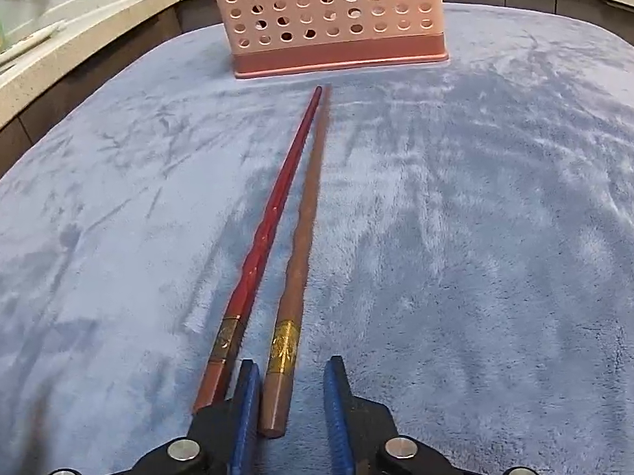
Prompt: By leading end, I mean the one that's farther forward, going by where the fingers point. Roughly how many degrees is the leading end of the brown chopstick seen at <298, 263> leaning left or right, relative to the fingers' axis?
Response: 9 degrees right

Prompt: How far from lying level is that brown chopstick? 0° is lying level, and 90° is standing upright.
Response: 1 degree

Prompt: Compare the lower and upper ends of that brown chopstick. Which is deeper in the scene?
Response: upper

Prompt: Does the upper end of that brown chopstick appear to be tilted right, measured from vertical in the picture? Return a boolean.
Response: true

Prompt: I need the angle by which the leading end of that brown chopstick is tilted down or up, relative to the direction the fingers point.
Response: 34 degrees up

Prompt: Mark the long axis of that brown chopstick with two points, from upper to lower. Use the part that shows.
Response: <328, 88> and <268, 438>

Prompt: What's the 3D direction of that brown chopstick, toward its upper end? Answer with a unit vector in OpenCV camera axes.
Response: x=0.09, y=-0.69, z=0.72

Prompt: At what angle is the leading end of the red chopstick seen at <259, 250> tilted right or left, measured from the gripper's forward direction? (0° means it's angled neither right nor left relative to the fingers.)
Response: 14 degrees right

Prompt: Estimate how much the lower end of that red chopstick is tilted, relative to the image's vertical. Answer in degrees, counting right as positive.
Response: -19

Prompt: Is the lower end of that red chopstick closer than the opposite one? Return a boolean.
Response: true

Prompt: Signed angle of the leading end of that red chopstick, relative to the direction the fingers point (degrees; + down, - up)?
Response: -35

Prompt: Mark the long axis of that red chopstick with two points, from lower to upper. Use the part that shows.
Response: <204, 414> and <320, 87>

